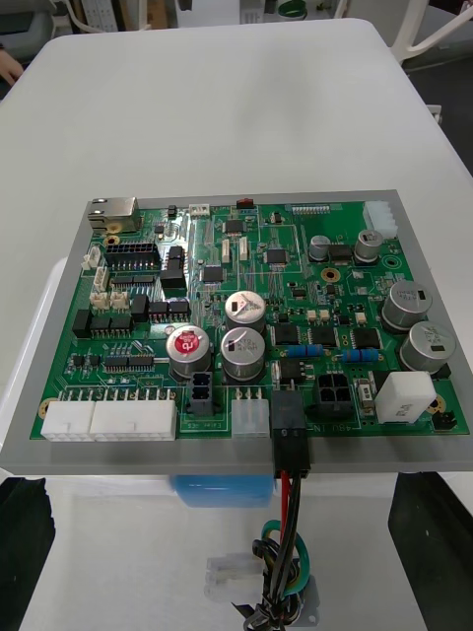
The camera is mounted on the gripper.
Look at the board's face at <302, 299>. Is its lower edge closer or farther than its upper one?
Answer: Closer.
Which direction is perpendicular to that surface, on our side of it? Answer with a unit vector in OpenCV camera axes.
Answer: [-0.05, -0.60, -0.80]
